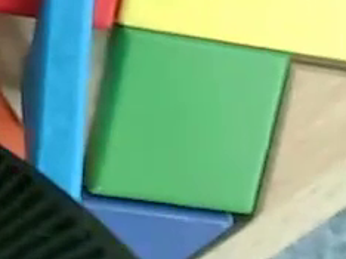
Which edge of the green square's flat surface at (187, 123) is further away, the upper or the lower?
The lower edge
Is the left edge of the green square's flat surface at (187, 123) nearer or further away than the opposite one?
Nearer
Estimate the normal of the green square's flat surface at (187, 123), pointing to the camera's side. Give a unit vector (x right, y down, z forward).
[0.33, 0.29, -0.90]
